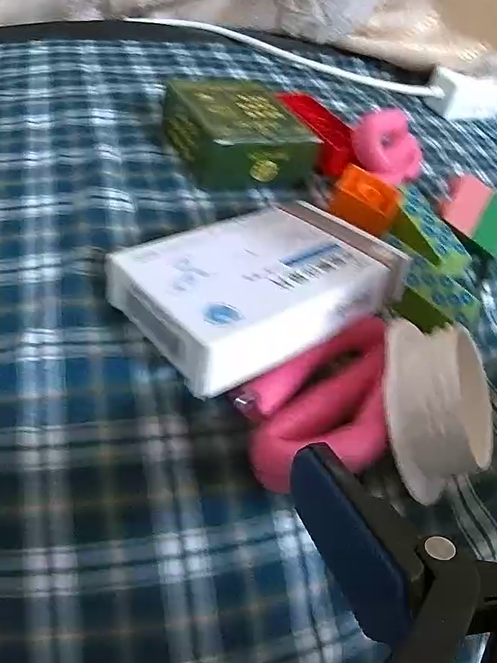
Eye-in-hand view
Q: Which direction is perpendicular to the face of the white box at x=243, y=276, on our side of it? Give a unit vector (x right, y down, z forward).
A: x=0.10, y=-0.78, z=-0.62
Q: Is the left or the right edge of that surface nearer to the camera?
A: The left edge
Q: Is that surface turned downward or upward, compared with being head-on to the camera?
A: Upward
